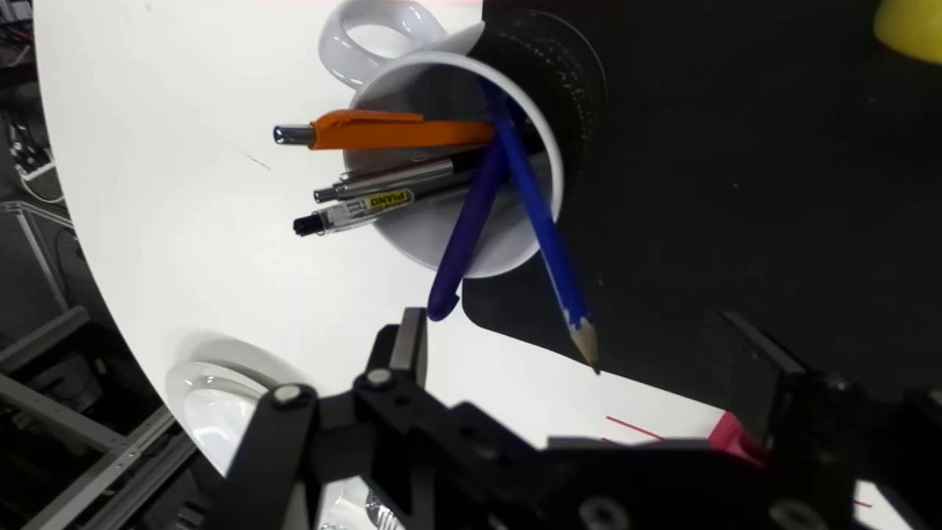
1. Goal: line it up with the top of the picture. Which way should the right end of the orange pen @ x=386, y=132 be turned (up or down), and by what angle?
0°
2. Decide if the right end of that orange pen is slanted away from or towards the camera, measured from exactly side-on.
Away
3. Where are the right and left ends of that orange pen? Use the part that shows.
x=493, y=133 and x=273, y=132
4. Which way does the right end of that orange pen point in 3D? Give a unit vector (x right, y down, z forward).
(0.79, -0.15, 0.60)
